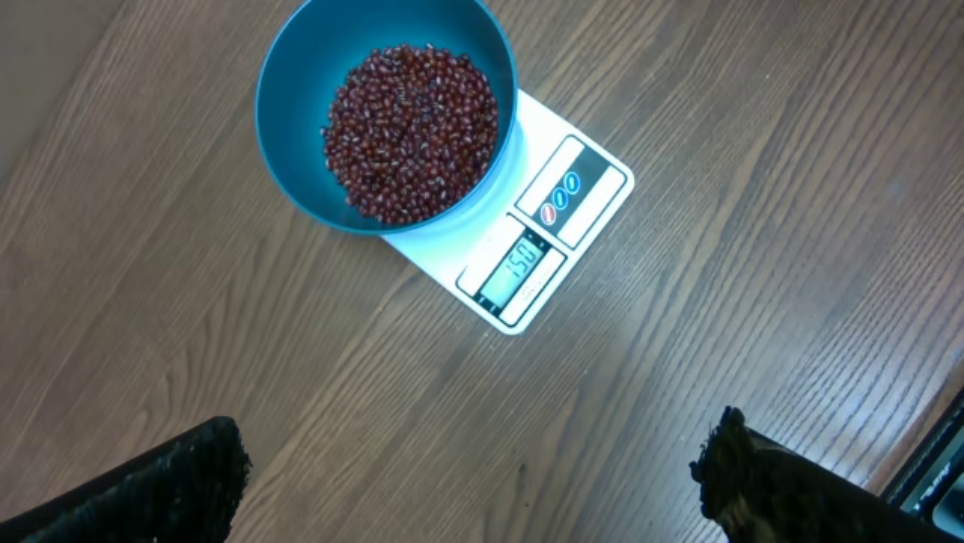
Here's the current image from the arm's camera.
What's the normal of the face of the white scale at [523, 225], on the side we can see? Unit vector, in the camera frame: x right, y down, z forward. (-0.10, -0.02, -0.99)
